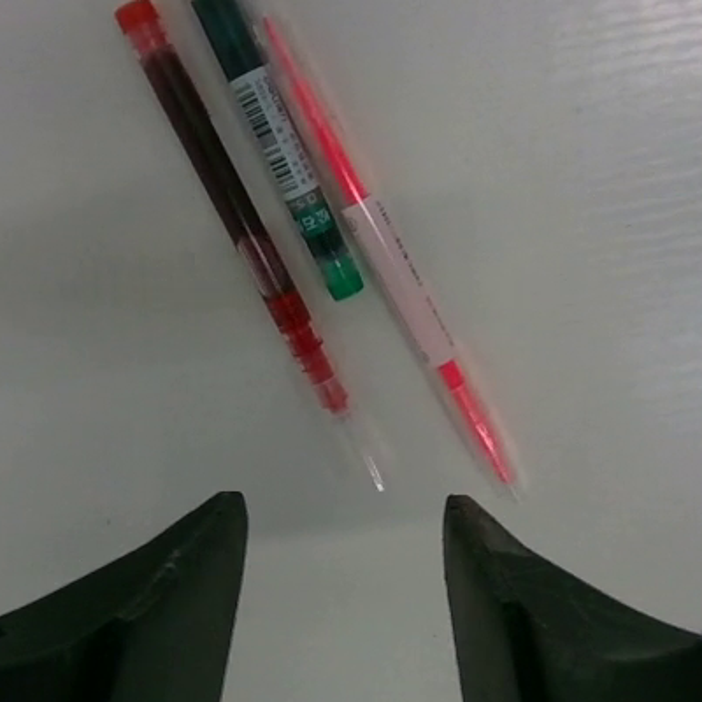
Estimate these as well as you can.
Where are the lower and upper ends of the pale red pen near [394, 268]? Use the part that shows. [510, 488] and [262, 19]
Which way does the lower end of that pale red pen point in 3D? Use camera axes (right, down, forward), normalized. x=0.49, y=0.83, z=0.29
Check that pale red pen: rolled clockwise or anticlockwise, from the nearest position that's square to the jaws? Anticlockwise.
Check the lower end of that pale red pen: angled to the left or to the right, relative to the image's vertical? Right.
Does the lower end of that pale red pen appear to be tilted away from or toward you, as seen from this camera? Away.
